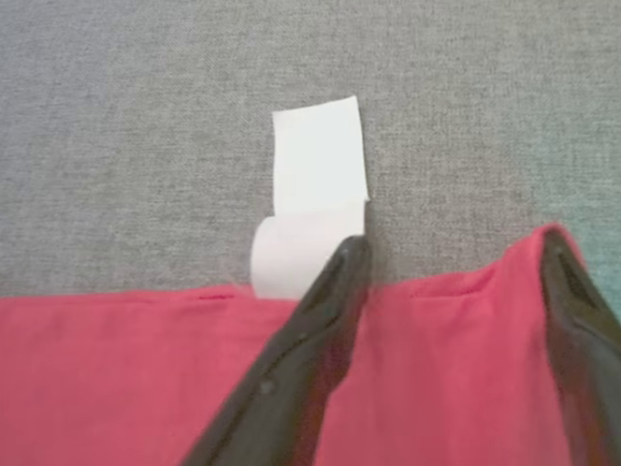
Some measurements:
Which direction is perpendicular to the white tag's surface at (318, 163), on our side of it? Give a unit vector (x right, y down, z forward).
(-0.35, -0.35, -0.87)
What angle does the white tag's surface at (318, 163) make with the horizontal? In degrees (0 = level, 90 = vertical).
2°.
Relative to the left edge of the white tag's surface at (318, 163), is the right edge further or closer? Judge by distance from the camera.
Closer.
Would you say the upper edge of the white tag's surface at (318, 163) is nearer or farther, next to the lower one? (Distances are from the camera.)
Farther.
